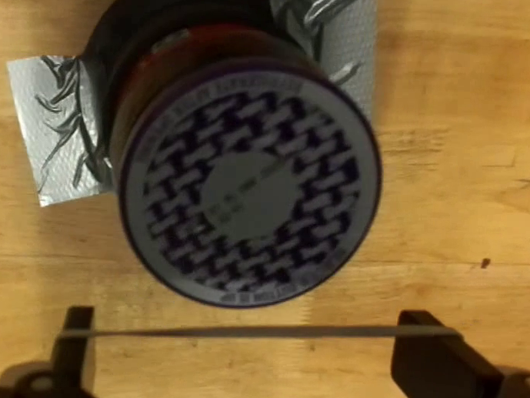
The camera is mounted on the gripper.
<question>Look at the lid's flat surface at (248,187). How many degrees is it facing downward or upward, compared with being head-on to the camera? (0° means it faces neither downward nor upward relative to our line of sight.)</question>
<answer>down by 26 degrees</answer>
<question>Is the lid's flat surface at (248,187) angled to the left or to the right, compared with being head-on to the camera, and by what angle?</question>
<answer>right by 11 degrees</answer>
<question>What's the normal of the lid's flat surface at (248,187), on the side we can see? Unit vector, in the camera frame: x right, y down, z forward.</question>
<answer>x=0.20, y=0.45, z=-0.87</answer>
